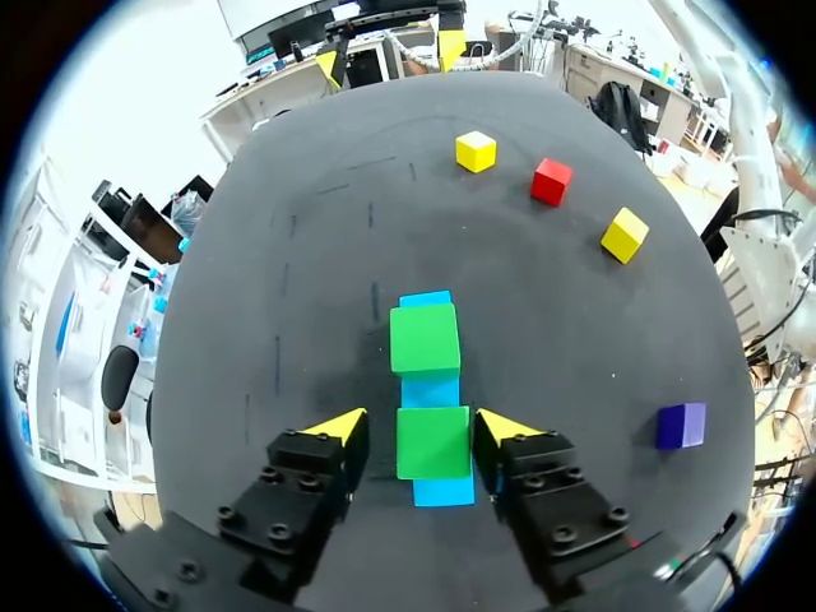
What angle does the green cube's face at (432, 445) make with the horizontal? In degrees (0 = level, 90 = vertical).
1°
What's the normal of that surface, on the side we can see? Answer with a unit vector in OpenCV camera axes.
(-0.16, -0.41, -0.90)
